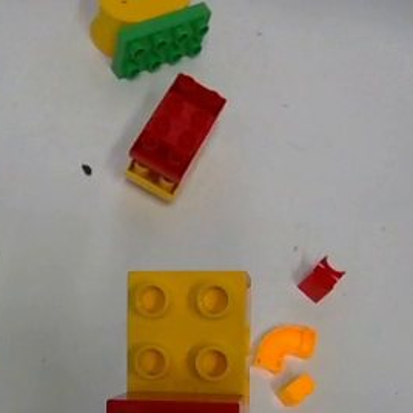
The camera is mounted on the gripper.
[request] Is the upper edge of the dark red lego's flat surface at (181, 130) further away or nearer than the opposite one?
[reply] further away
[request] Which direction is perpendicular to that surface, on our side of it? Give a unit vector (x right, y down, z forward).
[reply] x=0.31, y=-0.43, z=-0.85
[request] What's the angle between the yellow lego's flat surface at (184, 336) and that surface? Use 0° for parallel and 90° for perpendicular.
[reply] 27 deg
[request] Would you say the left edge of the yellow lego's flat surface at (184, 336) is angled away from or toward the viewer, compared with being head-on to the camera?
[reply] away
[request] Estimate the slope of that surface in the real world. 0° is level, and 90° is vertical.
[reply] 27 deg
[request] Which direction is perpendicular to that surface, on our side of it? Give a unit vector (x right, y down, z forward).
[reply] x=-0.11, y=-0.26, z=-0.96
